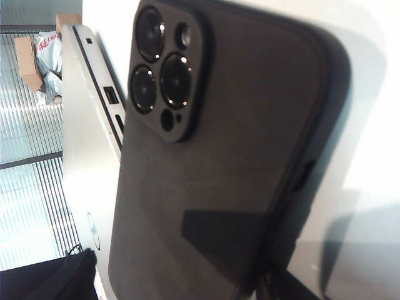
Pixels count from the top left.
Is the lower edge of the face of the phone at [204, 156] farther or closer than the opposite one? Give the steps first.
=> Normal (right, down, forward): [-0.75, 0.19, -0.63]
Result: farther
